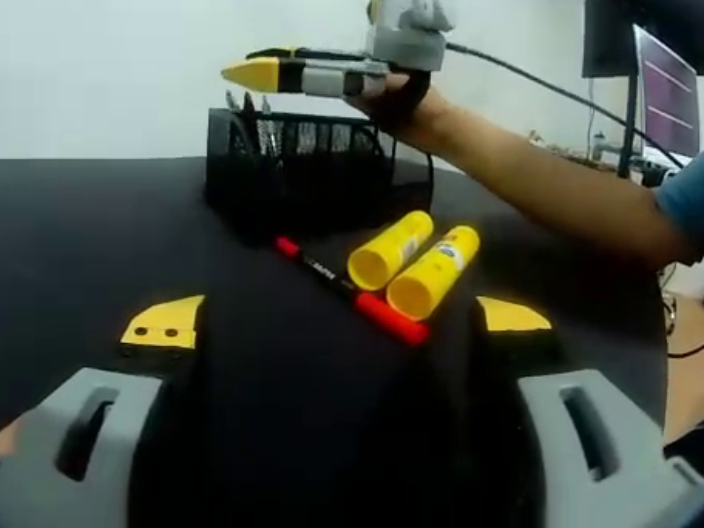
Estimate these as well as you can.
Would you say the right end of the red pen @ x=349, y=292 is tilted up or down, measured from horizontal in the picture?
Down
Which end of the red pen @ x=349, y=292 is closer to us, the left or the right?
Right
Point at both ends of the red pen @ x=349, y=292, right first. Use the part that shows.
x=424, y=341 and x=276, y=238
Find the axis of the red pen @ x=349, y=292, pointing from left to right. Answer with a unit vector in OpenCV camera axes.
x=0.64, y=0.40, z=-0.66
